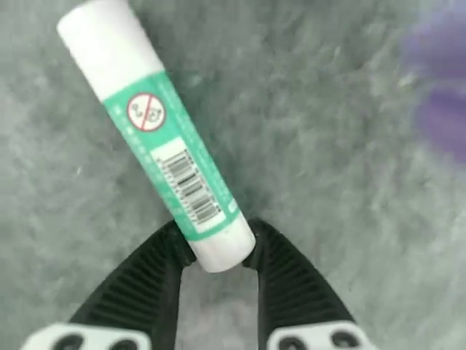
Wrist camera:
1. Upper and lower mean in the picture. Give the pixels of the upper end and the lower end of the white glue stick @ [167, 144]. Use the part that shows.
[84, 3] and [237, 264]
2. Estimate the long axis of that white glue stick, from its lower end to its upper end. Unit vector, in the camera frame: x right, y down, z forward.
[-0.43, -0.83, -0.37]
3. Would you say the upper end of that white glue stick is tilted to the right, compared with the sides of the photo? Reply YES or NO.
NO
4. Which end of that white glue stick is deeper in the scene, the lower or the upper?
the lower end
